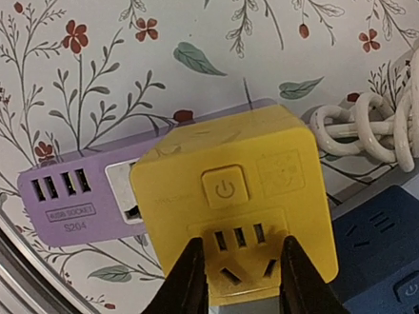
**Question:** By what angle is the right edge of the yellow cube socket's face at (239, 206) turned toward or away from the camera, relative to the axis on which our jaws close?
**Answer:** 0°

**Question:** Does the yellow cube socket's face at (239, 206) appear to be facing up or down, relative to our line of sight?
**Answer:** Down

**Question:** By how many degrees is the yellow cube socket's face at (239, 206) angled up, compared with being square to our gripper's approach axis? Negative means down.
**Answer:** 23

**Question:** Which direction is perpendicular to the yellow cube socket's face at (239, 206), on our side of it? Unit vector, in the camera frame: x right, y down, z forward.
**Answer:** [-0.09, 0.25, -0.96]

